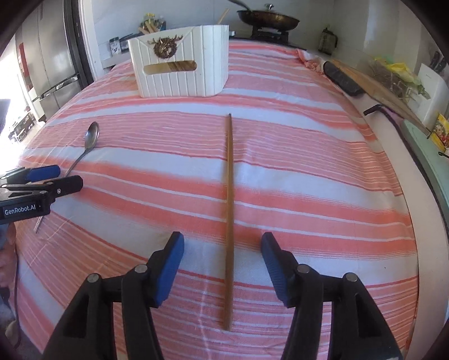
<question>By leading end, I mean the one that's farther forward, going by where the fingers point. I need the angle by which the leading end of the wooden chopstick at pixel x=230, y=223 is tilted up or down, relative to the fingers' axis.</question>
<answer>40 degrees up</answer>
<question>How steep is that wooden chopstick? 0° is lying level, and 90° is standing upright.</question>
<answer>1 degree</answer>
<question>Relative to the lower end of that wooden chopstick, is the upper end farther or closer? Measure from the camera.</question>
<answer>farther</answer>
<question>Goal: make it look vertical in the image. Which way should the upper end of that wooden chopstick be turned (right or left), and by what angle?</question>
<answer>0 degrees</answer>
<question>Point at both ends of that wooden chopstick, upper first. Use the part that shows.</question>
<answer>x=229, y=113 and x=228, y=330</answer>
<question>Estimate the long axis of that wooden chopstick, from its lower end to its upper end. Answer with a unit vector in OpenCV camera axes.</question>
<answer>[0.02, -0.79, 0.62]</answer>
